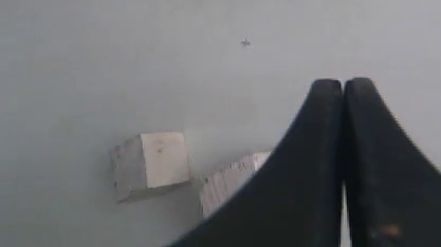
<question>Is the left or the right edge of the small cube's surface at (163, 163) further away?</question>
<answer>right</answer>
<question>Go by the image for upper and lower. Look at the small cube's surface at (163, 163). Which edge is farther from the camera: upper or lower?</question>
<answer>upper</answer>
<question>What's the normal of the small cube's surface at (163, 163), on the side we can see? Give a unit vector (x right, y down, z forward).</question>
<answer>x=0.67, y=-0.26, z=-0.70</answer>
